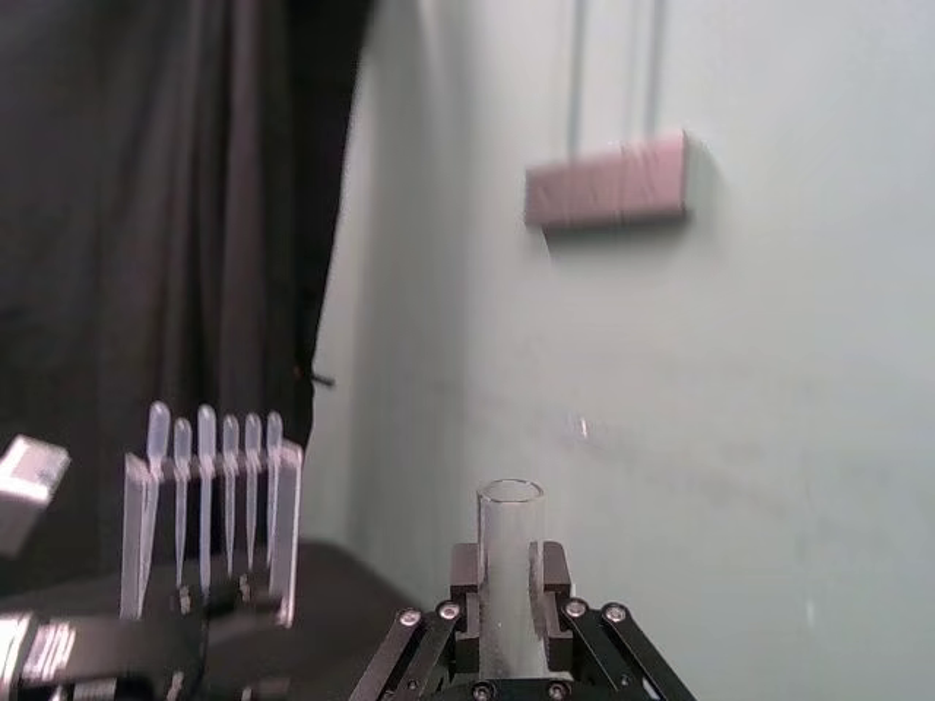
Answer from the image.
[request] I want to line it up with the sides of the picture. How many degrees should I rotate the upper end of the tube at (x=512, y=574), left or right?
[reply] Turn it 1° left.
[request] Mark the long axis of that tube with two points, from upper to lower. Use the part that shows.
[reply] (x=515, y=479) and (x=509, y=680)
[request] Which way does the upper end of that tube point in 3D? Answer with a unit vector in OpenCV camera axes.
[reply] [0.03, -1.00, 0.05]
